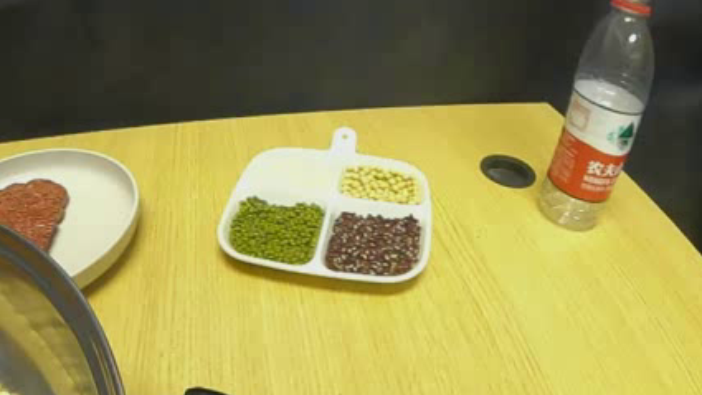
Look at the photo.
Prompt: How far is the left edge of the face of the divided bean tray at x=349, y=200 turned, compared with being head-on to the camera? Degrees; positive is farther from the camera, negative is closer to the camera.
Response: -3

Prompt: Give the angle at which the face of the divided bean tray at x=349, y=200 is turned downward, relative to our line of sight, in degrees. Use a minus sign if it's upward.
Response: -50

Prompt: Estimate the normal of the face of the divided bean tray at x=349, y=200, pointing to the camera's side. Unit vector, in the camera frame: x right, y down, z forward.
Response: (0.04, -0.77, -0.64)

